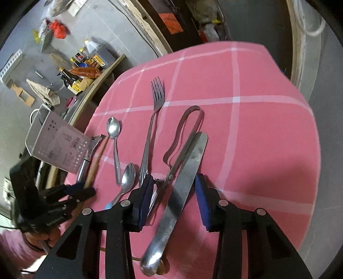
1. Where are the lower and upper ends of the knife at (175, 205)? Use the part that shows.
(143, 274) and (202, 132)
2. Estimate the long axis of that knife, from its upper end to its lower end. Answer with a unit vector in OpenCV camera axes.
(-0.36, 0.86, -0.36)
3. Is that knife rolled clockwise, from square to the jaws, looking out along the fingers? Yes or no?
Yes
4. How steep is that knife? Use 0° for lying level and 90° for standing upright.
2°
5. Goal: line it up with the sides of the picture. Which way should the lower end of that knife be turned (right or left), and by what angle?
Turn it 22° right
